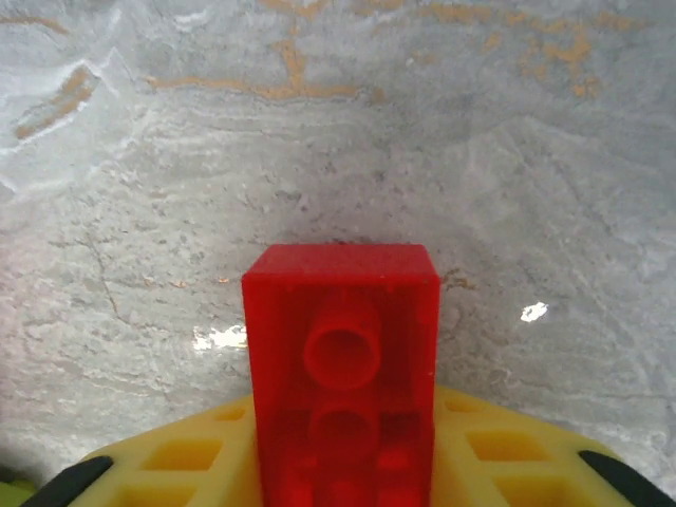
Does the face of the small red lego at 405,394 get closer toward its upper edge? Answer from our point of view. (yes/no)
yes

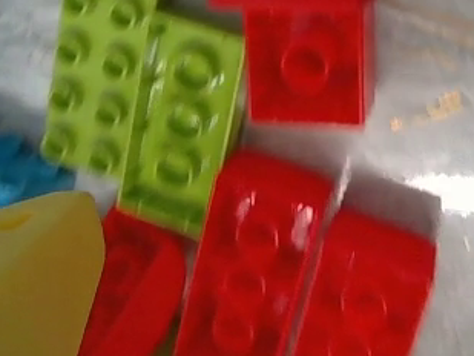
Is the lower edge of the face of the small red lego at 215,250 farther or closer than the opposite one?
farther

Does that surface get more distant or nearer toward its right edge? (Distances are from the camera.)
nearer

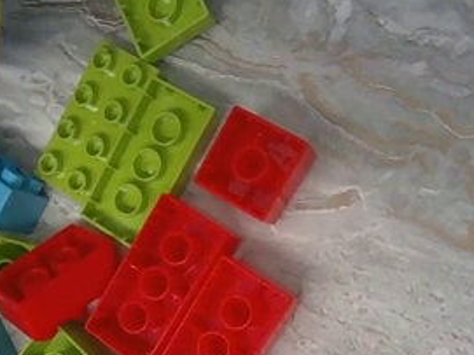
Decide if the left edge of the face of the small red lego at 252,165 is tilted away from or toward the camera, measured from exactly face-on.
away

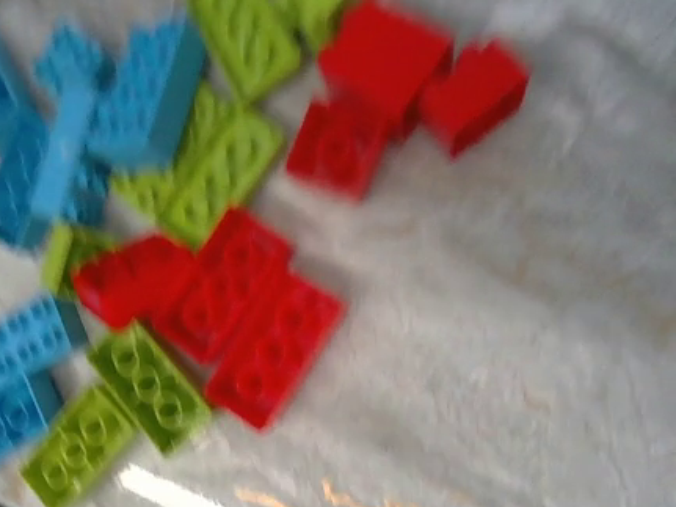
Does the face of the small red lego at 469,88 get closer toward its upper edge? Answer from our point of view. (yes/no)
no

